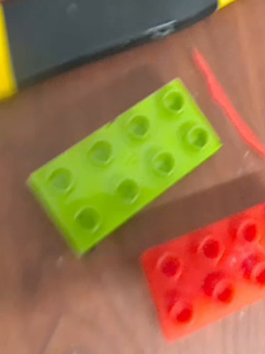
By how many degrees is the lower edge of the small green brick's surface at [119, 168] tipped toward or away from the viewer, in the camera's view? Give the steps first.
Normal (right, down, forward): (0.04, -0.09, -1.00)
Result: 6° toward
